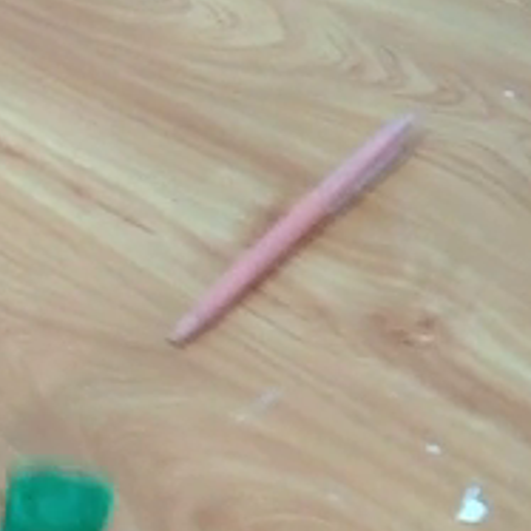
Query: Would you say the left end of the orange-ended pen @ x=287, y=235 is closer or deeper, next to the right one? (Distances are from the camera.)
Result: closer
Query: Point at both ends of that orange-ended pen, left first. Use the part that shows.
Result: x=171, y=341 and x=412, y=120
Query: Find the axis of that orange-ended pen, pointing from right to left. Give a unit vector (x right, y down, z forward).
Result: (-0.69, 0.63, -0.34)
